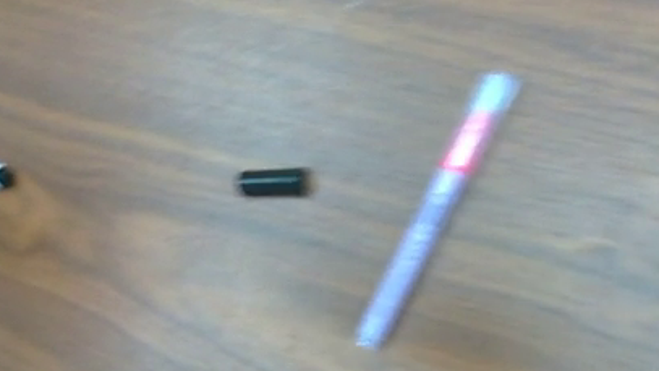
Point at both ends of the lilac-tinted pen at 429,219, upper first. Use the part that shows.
503,72 and 363,347
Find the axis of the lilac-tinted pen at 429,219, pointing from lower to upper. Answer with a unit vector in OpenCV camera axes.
(0.40, -0.92, 0.05)
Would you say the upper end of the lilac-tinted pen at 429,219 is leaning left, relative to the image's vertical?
no
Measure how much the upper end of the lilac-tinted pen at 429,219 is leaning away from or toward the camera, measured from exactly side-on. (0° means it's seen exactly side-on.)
3° away
